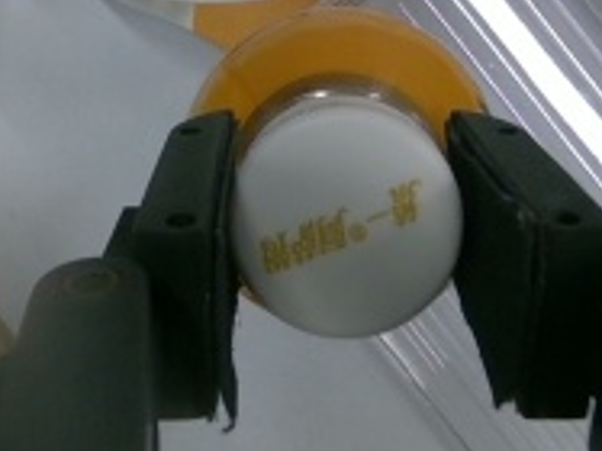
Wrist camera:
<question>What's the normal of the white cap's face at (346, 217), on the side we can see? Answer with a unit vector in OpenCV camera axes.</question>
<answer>[0.03, 0.25, -0.97]</answer>
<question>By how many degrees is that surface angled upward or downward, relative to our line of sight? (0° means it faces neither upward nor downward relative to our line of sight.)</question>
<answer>Down by 14°</answer>
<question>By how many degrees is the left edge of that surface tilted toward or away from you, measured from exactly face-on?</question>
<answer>Toward by 6°</answer>
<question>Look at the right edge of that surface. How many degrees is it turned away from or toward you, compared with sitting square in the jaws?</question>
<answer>0°</answer>
